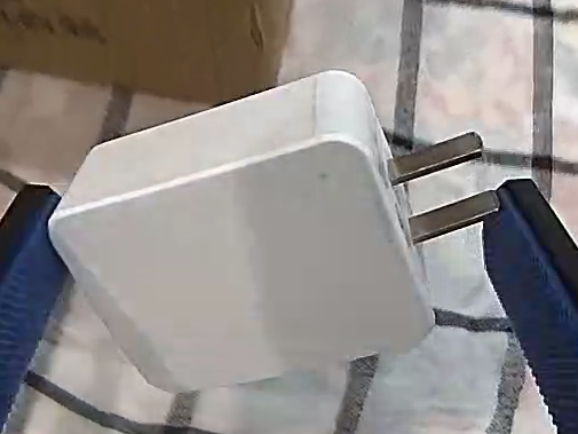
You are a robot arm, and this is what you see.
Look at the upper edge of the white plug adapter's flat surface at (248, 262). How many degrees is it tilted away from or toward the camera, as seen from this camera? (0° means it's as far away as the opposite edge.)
38 degrees toward the camera
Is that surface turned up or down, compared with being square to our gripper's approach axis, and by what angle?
2 degrees down
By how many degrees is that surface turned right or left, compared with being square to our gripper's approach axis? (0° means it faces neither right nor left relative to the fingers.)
3 degrees left
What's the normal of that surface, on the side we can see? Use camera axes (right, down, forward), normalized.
[-0.04, 0.56, -0.83]
